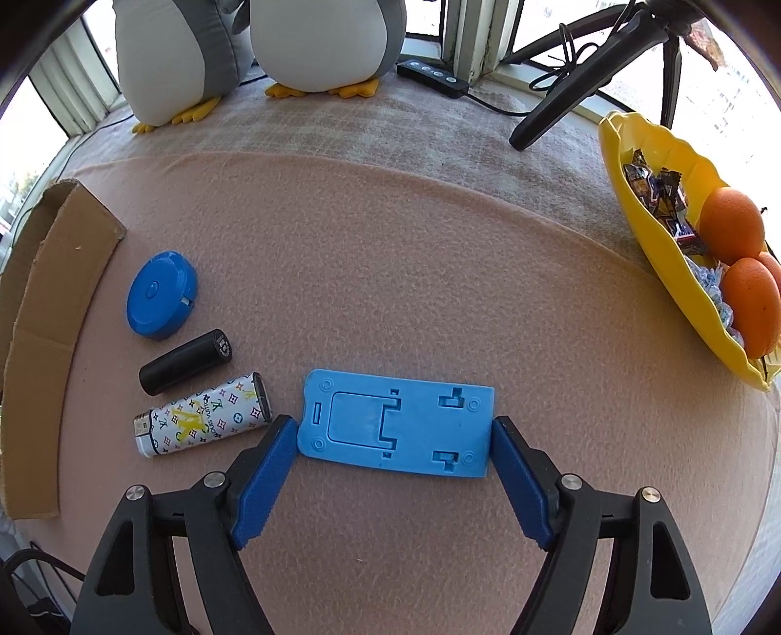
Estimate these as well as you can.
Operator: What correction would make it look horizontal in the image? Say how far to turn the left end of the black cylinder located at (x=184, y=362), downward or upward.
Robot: Turn it upward by 28 deg.
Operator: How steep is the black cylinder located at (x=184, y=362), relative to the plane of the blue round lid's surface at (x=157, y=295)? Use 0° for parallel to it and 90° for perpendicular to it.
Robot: 2 deg.
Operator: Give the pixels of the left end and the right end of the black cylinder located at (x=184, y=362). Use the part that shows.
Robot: (x=141, y=386) and (x=228, y=339)
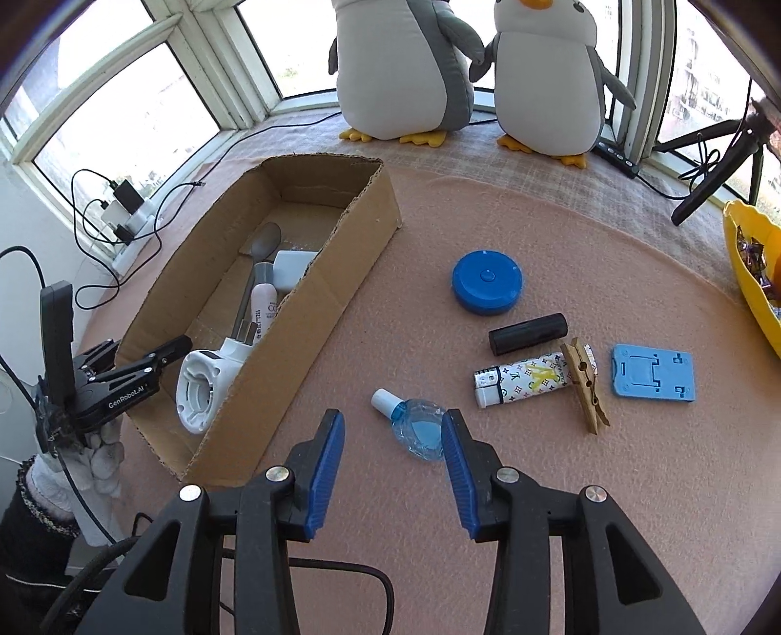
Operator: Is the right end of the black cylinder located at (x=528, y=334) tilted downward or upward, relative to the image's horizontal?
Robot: Upward.
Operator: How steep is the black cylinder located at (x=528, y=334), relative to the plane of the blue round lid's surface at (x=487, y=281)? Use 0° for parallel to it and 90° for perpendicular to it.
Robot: 0 deg.
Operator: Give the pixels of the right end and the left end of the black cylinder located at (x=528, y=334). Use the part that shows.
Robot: (x=566, y=322) and (x=490, y=345)
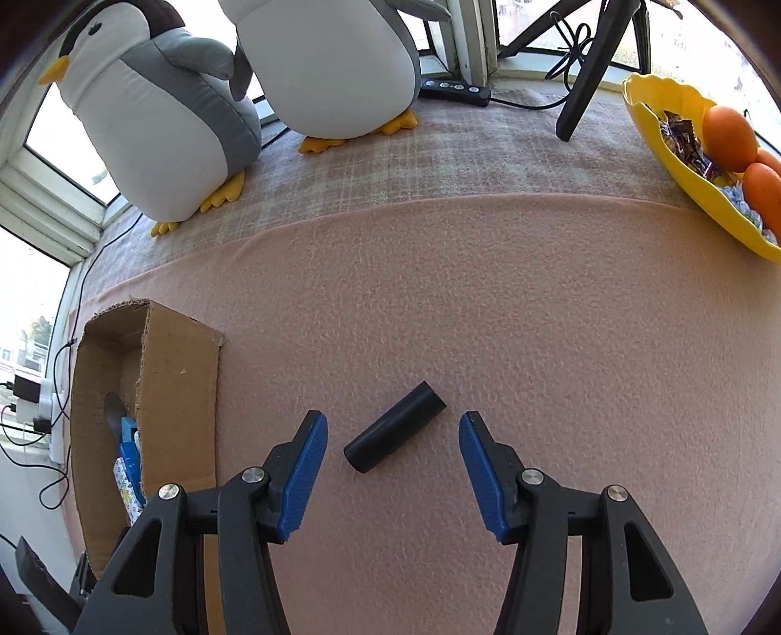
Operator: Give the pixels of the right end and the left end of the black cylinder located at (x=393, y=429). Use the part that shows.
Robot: (x=434, y=391) and (x=351, y=465)
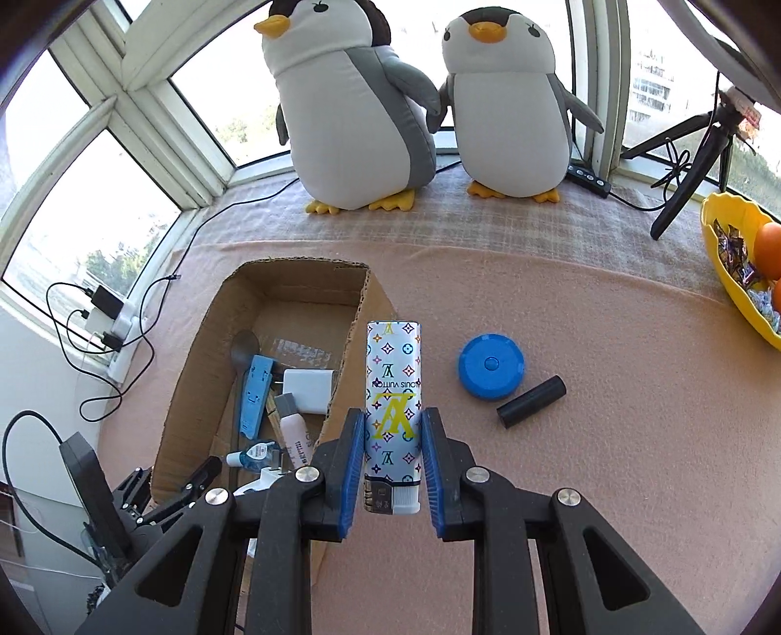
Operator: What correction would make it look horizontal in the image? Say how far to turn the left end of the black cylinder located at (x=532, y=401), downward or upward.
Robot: Turn it upward by 31 deg.
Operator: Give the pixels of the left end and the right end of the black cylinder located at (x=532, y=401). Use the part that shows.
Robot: (x=500, y=420) and (x=564, y=382)
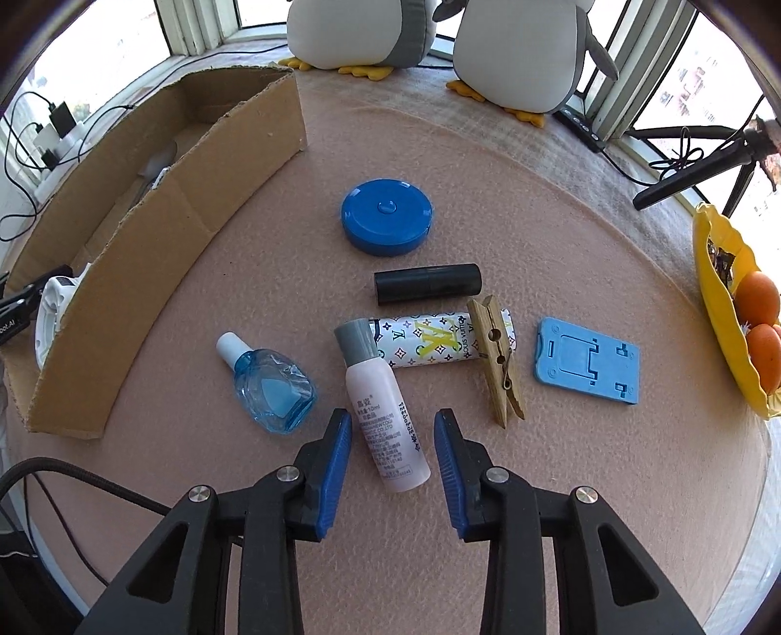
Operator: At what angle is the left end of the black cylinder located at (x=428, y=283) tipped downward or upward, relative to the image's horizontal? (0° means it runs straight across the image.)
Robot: Downward by 8 deg.
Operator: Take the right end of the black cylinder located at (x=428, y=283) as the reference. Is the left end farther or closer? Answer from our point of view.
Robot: Closer.
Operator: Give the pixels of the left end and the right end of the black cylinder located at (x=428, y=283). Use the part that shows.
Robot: (x=375, y=291) and (x=482, y=277)
